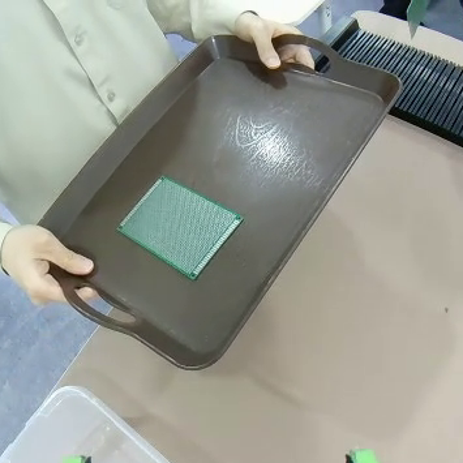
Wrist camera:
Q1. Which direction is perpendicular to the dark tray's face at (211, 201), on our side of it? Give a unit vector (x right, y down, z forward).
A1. (-0.25, -0.50, -0.83)

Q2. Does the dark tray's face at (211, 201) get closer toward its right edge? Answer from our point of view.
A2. yep

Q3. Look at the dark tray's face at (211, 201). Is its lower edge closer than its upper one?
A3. yep

